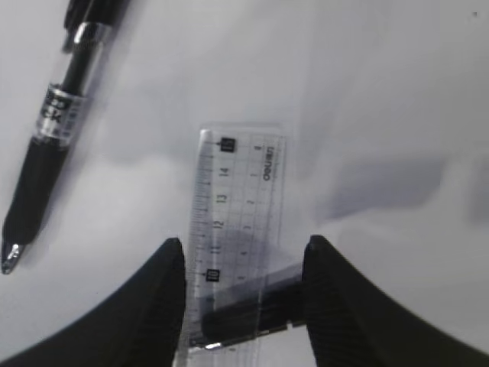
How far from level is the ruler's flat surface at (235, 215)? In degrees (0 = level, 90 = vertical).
0°.
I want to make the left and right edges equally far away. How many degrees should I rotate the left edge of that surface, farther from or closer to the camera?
Turn it 2° farther from the camera.
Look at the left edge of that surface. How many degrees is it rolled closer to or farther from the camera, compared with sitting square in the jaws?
1° closer.
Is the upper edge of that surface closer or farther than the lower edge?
Closer.
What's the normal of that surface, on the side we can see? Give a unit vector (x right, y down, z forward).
[0.05, 0.32, -0.94]
